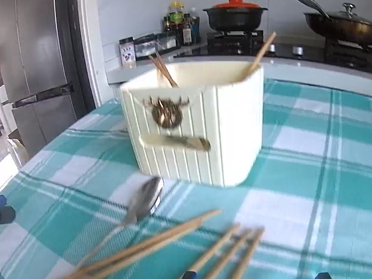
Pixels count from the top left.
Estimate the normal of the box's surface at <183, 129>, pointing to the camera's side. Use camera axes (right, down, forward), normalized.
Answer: [-0.45, 0.49, -0.75]
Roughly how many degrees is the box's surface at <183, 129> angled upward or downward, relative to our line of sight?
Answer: 31° down
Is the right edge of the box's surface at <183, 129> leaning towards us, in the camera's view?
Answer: yes
